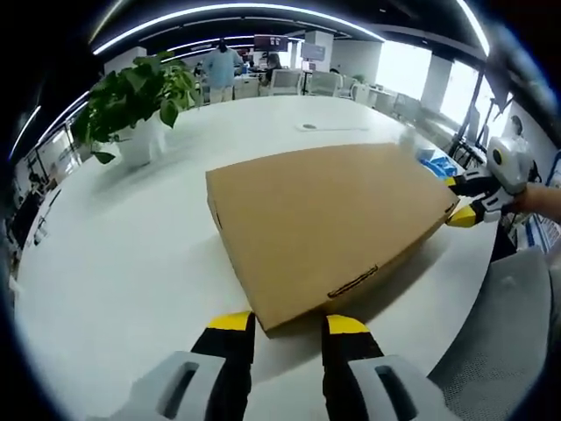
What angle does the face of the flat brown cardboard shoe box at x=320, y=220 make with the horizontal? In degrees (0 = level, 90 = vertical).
1 deg
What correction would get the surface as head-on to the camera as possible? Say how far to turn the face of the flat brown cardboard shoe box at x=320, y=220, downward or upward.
Turn it down by 42 deg
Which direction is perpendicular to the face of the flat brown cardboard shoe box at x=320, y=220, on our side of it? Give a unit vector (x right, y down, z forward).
(0.03, -0.69, -0.72)
